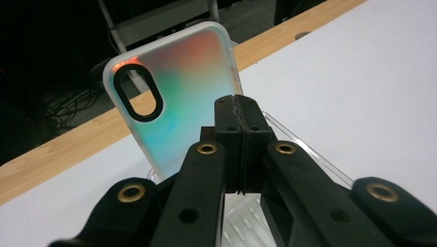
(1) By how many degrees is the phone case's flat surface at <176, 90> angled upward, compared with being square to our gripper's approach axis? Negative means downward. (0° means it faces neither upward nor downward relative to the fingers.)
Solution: -9
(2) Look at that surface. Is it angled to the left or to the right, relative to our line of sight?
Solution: To the right
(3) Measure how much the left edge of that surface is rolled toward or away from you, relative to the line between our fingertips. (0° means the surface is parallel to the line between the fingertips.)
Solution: 32° toward me
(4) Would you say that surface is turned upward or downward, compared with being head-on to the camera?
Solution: Downward
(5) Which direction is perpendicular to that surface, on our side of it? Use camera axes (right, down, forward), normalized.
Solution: x=0.52, y=0.40, z=-0.75
